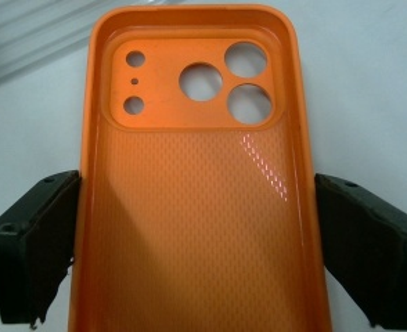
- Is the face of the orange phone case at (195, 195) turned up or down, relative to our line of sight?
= Up.
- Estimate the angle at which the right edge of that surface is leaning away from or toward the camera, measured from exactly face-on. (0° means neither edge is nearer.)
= 4 degrees away.
